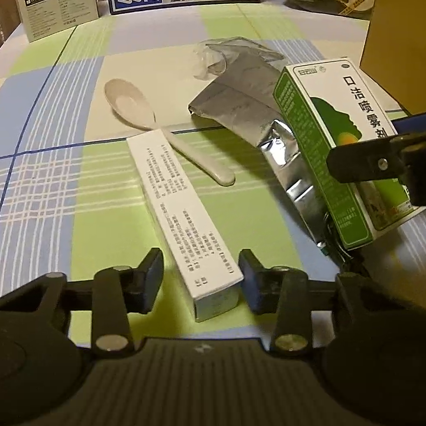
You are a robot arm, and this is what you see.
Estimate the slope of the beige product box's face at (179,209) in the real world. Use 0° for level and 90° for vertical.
4°
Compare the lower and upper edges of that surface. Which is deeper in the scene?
the upper edge
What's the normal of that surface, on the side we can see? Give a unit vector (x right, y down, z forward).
(-0.04, -0.58, -0.81)
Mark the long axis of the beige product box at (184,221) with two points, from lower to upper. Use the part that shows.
(227,310) and (142,131)
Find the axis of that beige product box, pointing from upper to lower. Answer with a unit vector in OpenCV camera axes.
(0.41, 0.74, -0.54)
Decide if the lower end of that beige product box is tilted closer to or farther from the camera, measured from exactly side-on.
closer to the camera
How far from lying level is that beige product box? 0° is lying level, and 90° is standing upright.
2°
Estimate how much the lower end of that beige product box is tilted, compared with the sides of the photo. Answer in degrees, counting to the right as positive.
25
